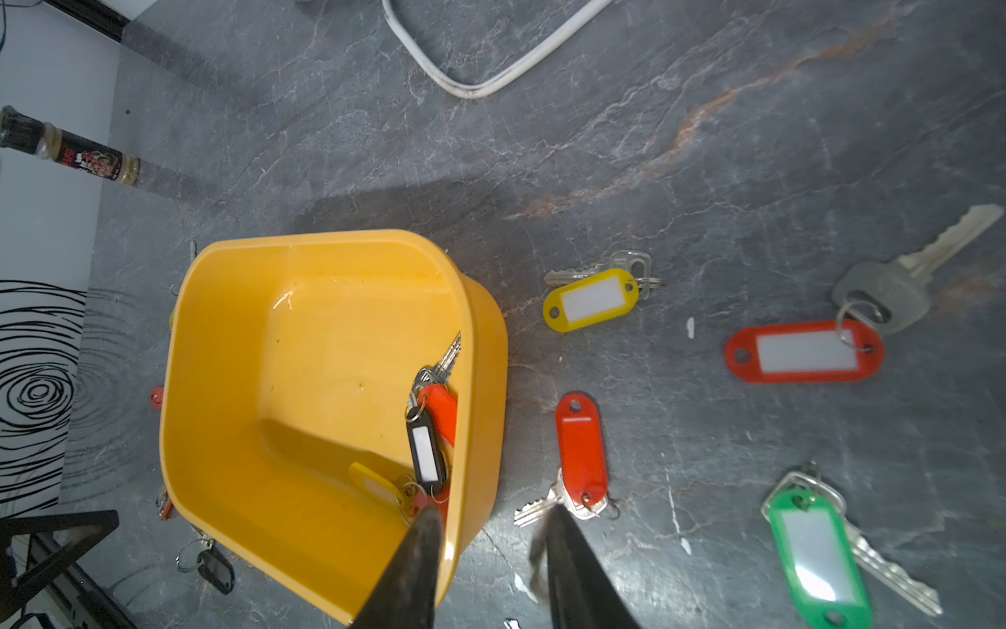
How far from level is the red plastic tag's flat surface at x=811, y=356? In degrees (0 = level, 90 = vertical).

3 deg

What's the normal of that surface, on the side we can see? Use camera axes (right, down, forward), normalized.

[-0.45, -0.05, -0.89]

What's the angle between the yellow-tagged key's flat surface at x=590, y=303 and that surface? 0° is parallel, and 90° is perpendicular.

2 deg

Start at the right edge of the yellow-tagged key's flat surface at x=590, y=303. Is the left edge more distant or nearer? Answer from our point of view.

More distant

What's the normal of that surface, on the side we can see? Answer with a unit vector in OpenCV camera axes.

[-0.48, -0.05, -0.88]

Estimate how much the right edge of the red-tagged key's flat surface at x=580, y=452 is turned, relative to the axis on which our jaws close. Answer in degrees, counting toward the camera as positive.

28

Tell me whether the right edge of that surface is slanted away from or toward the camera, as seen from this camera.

Toward

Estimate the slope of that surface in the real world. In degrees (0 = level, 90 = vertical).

4 deg

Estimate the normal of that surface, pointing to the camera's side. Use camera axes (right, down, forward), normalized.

[-0.45, -0.15, -0.88]

